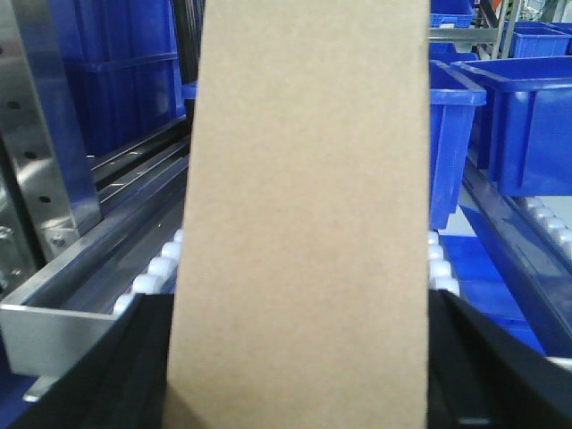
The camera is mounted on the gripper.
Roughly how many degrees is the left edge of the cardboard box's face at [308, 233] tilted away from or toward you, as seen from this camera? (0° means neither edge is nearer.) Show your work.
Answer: Normal (right, down, forward): [-0.07, -0.06, -1.00]
Result: 1° away from me
